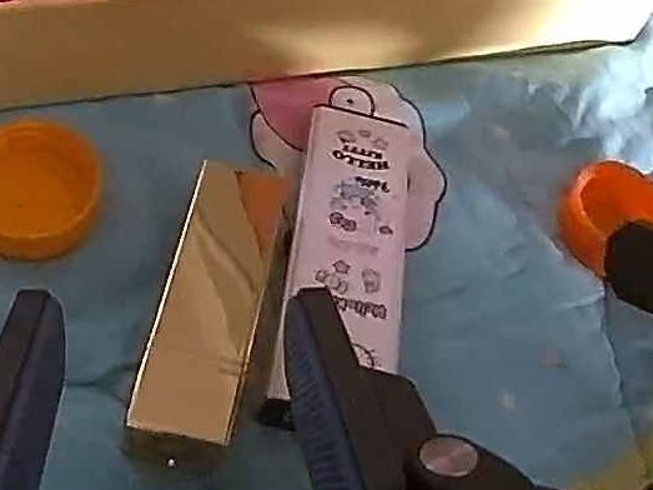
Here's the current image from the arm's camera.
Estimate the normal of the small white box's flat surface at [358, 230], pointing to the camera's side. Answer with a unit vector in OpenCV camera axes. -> [0.28, -0.53, -0.80]
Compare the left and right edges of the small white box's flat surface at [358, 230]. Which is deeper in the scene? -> the right edge
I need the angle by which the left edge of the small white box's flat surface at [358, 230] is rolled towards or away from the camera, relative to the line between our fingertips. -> 7° towards the camera
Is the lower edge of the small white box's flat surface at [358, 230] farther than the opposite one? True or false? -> false
